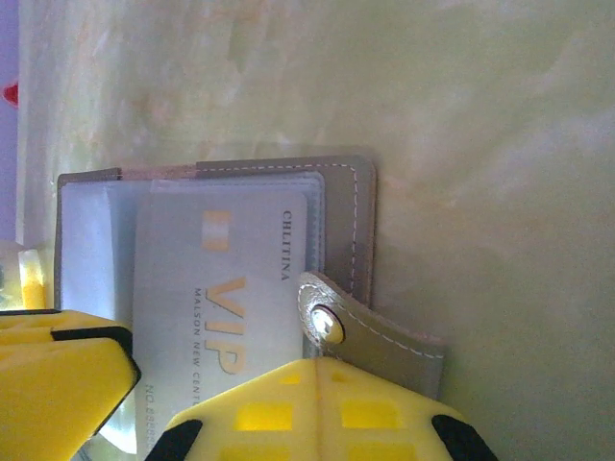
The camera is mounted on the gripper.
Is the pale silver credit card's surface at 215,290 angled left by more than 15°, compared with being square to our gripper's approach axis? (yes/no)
yes

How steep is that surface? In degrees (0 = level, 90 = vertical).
21°

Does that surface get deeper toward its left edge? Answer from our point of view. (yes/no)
yes

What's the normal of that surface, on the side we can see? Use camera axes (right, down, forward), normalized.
x=-0.40, y=0.00, z=-0.92

